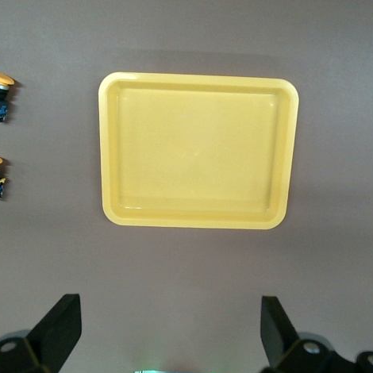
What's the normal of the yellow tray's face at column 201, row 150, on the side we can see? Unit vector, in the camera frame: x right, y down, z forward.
x=-0.01, y=0.24, z=-0.97
